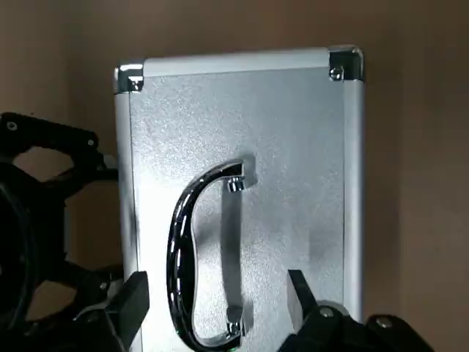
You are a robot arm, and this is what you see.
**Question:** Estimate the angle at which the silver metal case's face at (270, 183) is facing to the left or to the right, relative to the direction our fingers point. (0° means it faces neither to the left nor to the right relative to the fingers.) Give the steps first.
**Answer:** Normal (right, down, forward): (-0.08, 0.07, -0.99)
Fingers: (0.01, -0.11, 0.99)
Result: To the left by 4°.

